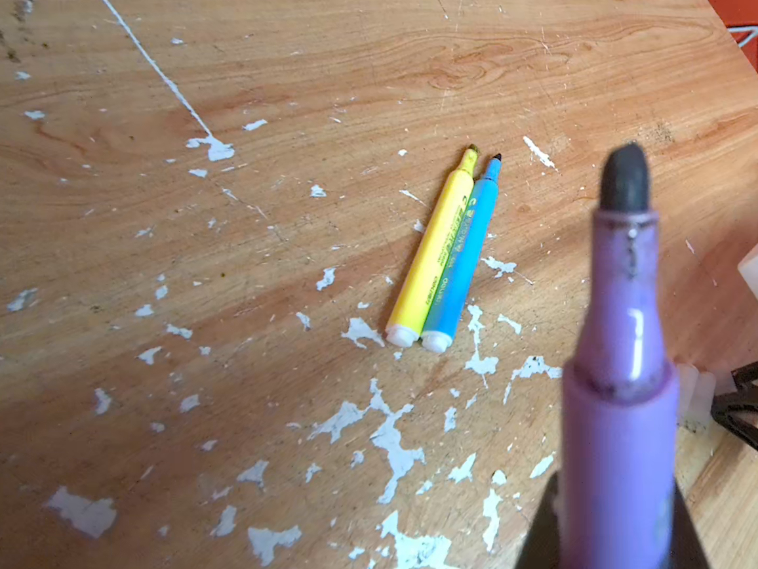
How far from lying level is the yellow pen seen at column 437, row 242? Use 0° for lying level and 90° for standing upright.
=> 0 degrees.
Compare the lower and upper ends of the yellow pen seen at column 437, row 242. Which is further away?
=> Upper.
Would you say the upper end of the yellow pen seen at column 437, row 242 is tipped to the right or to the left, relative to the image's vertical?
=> Right.
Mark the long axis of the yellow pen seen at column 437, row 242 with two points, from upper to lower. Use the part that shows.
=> column 474, row 145 and column 397, row 345
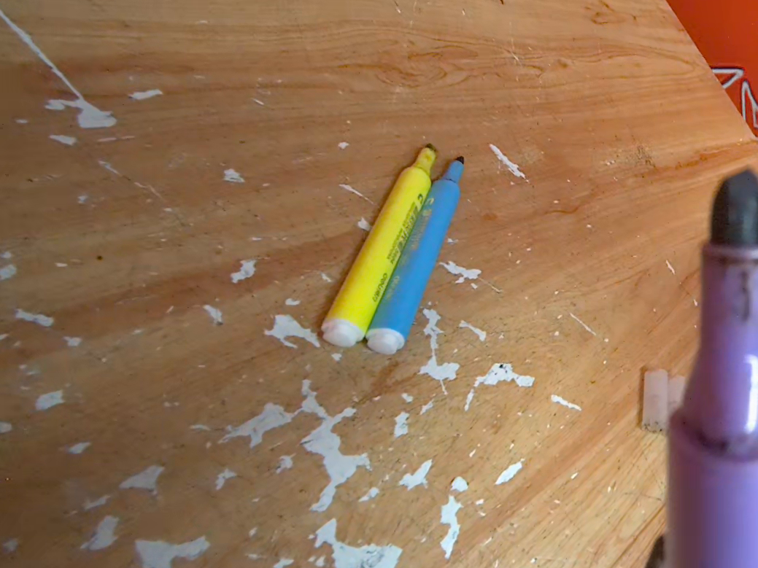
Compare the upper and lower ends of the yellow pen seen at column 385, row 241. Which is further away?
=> Upper.
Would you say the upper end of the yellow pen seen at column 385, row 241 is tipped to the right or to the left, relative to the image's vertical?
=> Right.
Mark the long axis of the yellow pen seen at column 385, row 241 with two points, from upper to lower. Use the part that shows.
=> column 431, row 145 and column 335, row 345
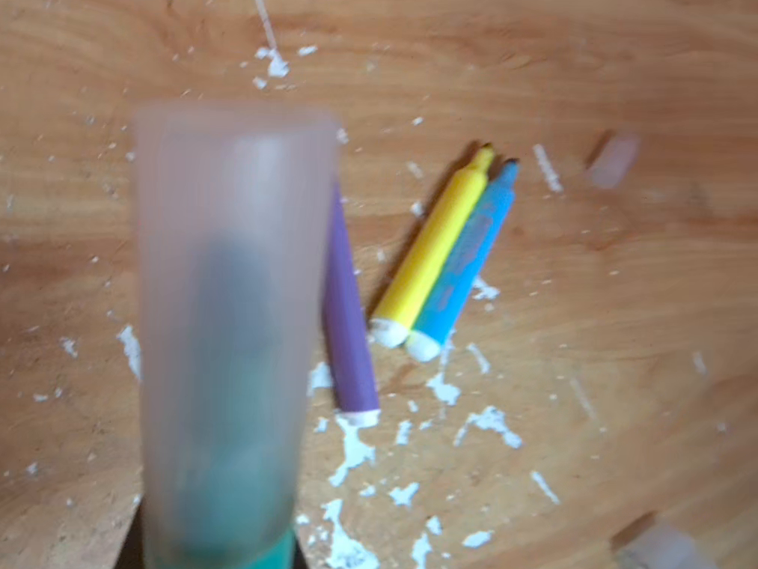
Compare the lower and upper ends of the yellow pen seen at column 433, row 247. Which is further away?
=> Upper.
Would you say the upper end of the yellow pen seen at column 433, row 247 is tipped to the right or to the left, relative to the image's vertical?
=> Right.
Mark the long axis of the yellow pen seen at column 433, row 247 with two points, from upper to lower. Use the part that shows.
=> column 488, row 144 and column 381, row 343
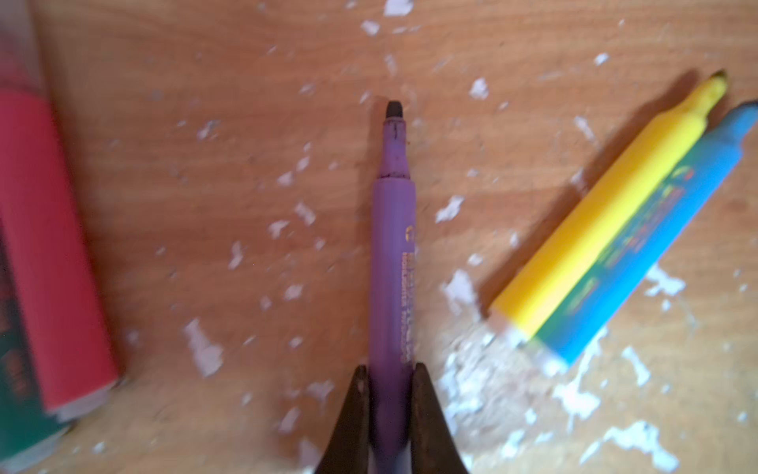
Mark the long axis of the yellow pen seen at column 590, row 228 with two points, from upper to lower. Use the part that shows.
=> column 723, row 71 and column 500, row 334
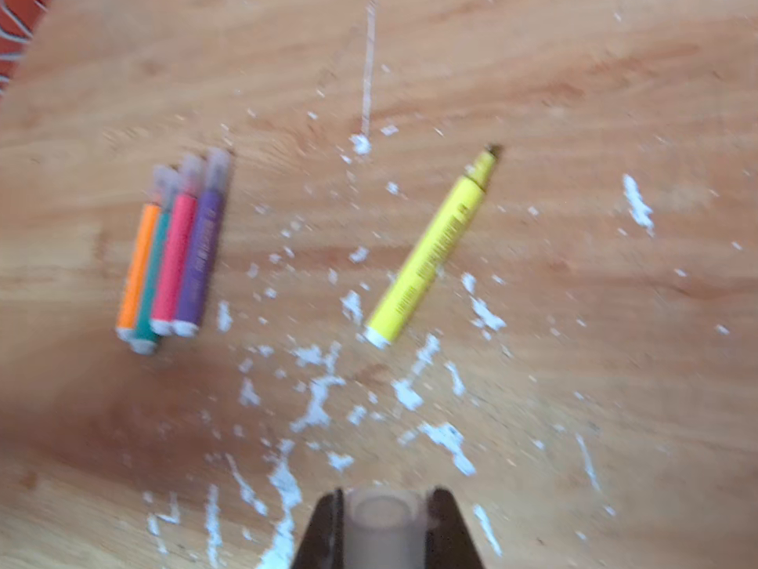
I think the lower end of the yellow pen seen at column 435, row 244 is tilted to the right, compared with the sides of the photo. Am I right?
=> No.
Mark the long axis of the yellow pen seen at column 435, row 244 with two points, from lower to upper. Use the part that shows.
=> column 373, row 344 and column 497, row 144
